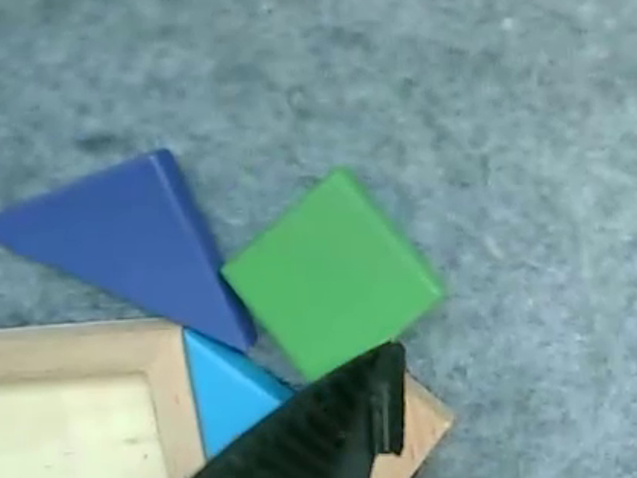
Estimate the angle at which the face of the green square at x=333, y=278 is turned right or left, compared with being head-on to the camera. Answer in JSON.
{"direction": "left", "degrees": 17}
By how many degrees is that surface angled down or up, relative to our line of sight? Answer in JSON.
{"direction": "down", "degrees": 8}
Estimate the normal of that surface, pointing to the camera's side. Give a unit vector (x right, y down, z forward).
(-0.31, 0.07, -0.95)
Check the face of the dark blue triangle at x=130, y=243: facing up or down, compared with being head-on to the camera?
down
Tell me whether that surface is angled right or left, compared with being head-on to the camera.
left
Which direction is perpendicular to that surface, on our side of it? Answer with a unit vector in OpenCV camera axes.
(-0.24, 0.25, -0.94)
